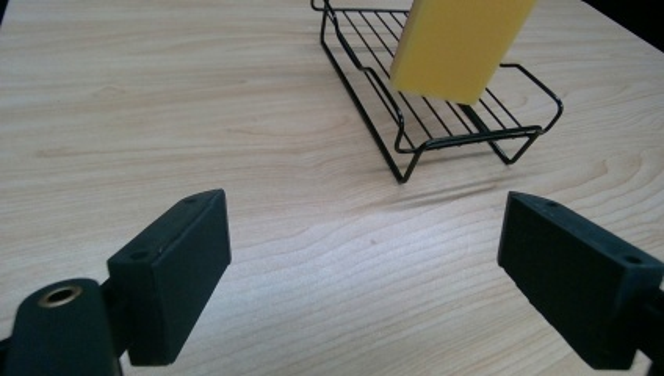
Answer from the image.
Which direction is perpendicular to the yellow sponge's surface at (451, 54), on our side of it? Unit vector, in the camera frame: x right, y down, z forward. (-0.06, 0.77, -0.64)
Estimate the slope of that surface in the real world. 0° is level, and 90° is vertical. 88 degrees.
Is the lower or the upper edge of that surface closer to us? Upper.
